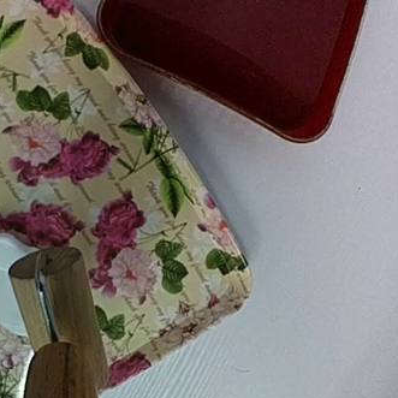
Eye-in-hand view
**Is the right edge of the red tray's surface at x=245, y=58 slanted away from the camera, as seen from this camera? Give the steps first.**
Normal (right, down, forward): (0.23, 0.04, -0.97)
Result: yes

